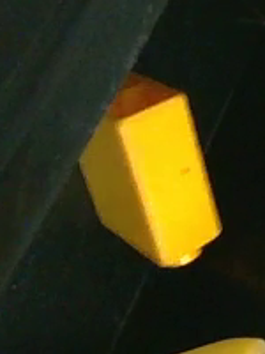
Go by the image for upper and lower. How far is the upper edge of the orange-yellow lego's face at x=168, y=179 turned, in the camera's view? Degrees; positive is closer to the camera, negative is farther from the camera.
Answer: 13
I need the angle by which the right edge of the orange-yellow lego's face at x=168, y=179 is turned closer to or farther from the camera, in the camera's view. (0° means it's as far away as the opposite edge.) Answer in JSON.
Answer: {"direction": "farther", "degrees": 42}
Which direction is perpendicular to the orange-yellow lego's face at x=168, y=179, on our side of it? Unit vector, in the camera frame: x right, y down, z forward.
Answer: (0.63, 0.17, -0.76)
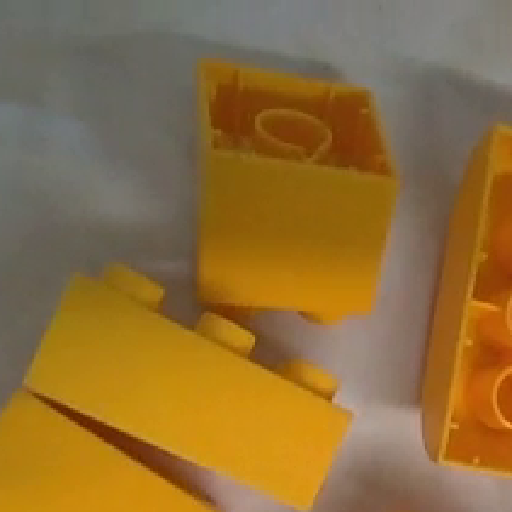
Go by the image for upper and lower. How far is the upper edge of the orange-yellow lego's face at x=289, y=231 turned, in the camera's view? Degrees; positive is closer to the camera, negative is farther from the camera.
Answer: 31
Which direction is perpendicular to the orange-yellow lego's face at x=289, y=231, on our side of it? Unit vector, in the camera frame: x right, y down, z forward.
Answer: (0.05, 0.53, -0.85)
